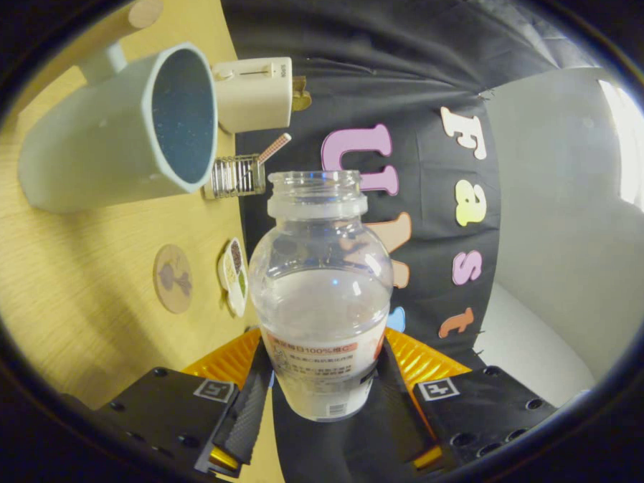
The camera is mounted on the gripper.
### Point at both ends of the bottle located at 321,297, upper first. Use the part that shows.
317,170 and 328,421

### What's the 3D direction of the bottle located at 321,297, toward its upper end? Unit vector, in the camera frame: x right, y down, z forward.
(-0.03, -1.00, -0.09)

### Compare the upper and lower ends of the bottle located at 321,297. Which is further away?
Lower.

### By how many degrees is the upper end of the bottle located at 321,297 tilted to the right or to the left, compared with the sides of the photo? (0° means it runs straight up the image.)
3° left.

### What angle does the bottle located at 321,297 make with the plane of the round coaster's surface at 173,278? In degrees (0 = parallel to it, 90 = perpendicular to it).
4°.

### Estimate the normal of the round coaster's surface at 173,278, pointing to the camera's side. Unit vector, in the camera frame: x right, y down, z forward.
(0.99, -0.10, 0.13)

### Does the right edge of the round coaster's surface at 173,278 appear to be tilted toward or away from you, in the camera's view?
Away.

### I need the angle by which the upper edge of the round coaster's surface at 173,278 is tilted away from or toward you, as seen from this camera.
7° away.

